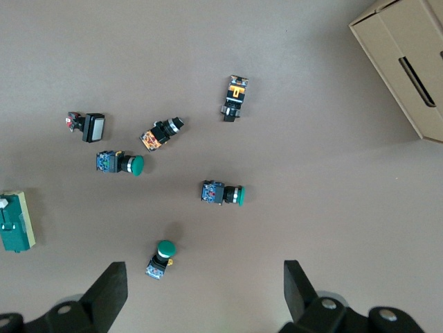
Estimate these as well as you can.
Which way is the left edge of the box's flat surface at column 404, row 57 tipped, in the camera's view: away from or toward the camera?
away
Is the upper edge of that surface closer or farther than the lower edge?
closer
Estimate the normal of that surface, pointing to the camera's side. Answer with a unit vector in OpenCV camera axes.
(-0.77, 0.60, 0.21)
